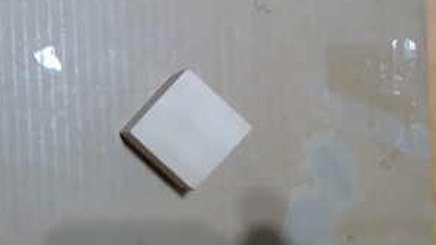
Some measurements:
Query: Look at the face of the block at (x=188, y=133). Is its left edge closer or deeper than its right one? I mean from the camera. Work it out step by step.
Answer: Normal (right, down, forward): (0.22, -0.01, -0.98)
Result: closer
